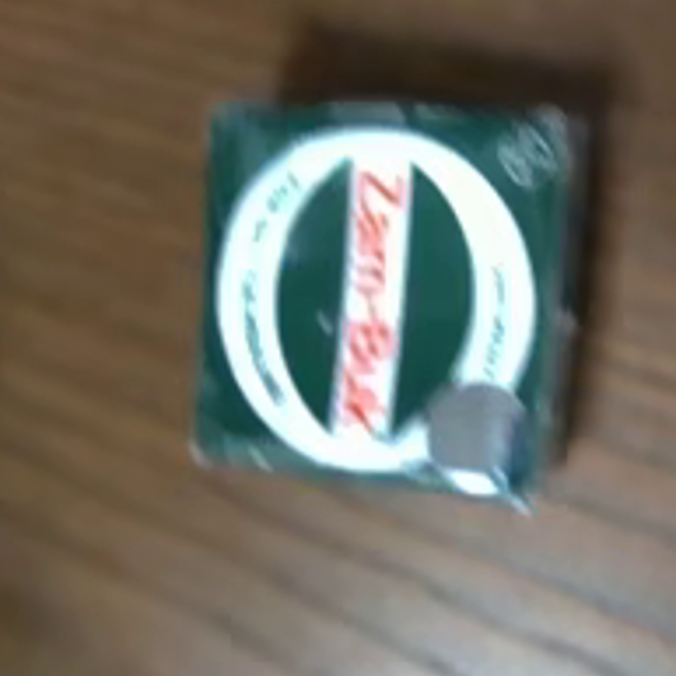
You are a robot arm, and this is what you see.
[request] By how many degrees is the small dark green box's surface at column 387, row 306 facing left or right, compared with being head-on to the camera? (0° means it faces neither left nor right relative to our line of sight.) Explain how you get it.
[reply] Normal (right, down, forward): x=-0.35, y=0.01, z=-0.94
Result: 18° left
